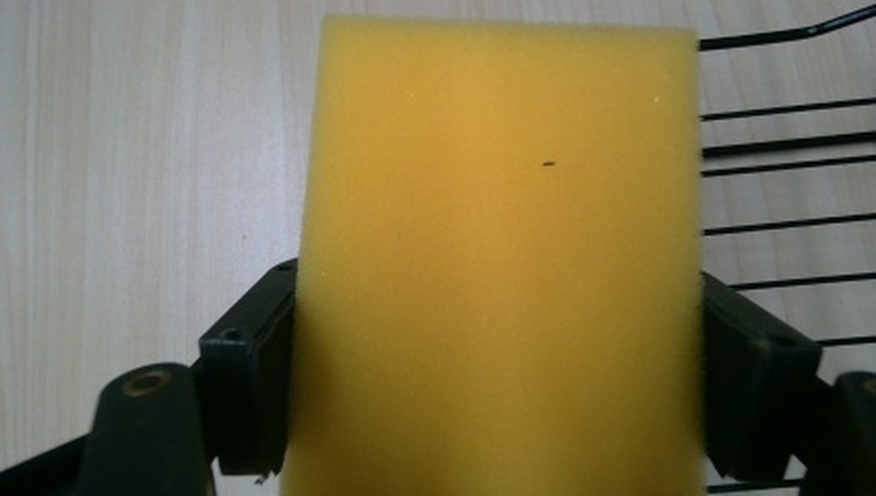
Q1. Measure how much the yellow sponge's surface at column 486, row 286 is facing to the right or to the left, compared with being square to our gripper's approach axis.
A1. 1 deg right.

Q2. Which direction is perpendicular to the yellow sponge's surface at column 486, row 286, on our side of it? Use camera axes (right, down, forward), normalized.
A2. [0.03, -0.03, -1.00]

